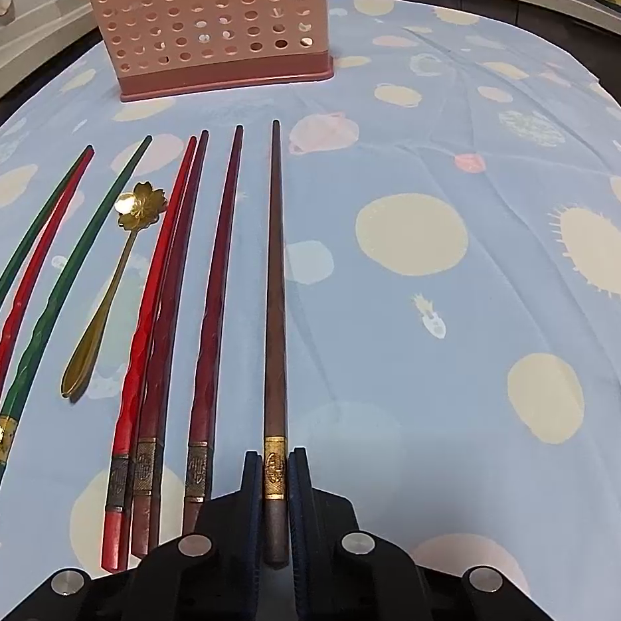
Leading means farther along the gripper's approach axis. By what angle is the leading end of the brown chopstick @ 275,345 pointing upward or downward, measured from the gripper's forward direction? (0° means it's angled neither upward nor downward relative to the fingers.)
Up by 45°.
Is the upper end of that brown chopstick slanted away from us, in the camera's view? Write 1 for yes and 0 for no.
1
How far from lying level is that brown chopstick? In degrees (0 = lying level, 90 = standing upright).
2°.
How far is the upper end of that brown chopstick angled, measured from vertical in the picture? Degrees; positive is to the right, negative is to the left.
0
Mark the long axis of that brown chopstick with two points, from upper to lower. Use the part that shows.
276,120 and 276,570
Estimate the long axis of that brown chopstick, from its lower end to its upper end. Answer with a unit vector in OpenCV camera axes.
x=-0.05, y=-0.79, z=0.61
